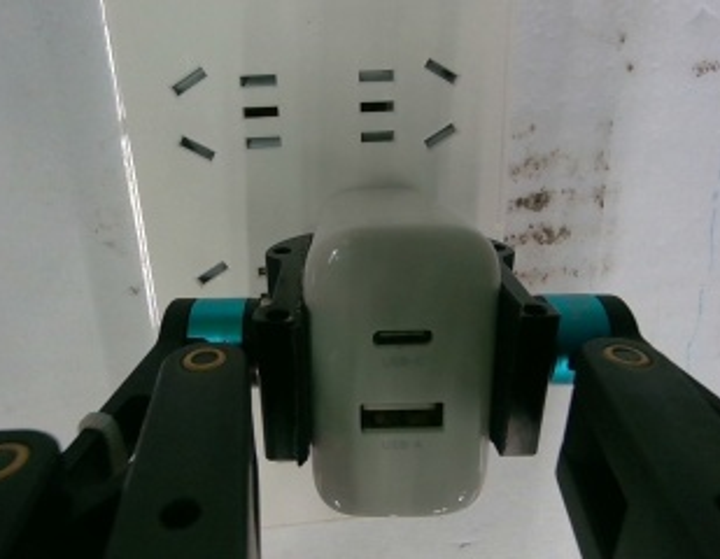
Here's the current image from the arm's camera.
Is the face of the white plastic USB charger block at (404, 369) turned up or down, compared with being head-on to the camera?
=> down
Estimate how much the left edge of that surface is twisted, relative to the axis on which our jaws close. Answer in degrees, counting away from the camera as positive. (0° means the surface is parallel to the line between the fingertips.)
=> 0
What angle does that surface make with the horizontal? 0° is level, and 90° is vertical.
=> 8 degrees
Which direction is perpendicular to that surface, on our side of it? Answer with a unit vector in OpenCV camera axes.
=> (0.06, 0.20, -0.98)
